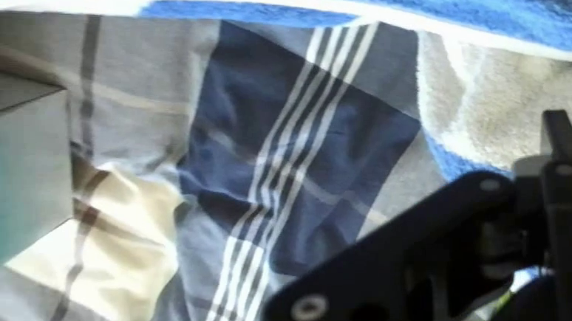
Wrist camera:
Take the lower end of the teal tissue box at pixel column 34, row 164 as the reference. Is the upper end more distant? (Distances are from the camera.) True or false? False.
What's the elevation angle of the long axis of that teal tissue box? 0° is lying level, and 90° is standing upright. 0°.
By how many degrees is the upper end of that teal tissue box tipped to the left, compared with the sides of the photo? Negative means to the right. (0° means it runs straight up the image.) 0
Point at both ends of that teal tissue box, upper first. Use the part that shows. column 34, row 74 and column 33, row 257
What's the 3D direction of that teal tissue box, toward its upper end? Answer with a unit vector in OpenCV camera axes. (0.12, -0.86, -0.50)
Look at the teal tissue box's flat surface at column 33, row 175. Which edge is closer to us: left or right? The left edge.
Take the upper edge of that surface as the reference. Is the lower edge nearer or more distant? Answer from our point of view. More distant.
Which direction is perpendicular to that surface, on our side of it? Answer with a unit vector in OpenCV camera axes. (0.88, 0.33, -0.34)
